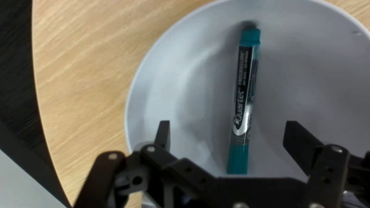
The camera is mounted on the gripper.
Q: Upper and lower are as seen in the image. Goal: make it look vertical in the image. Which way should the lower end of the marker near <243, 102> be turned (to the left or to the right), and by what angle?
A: Turn it to the right by 6 degrees
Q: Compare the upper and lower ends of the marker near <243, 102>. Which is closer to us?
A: The upper end
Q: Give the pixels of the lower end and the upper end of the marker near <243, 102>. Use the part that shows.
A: <236, 175> and <251, 27>
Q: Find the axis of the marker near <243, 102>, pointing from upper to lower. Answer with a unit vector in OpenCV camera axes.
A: (0.00, 0.93, 0.36)
